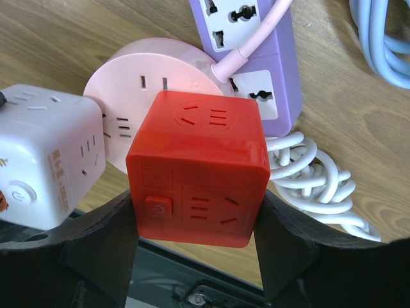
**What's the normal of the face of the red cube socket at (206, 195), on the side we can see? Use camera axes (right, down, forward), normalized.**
x=-0.04, y=0.60, z=-0.80

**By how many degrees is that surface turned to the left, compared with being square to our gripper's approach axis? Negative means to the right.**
2

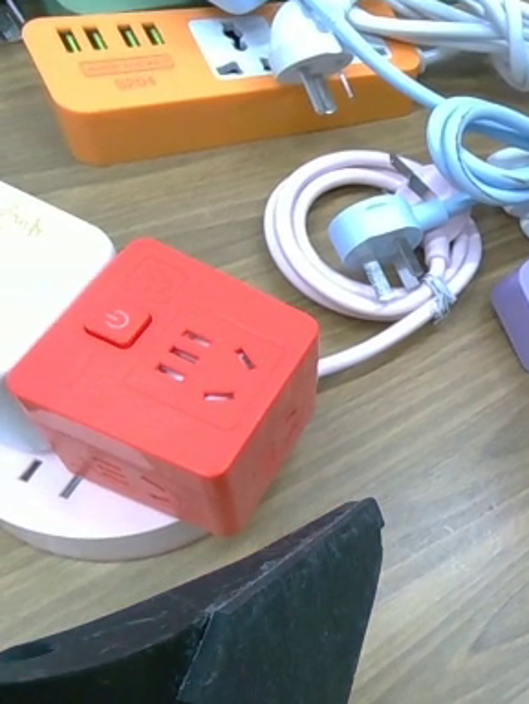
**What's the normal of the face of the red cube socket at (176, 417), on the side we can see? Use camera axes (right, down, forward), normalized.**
x=-0.02, y=-0.47, z=-0.88

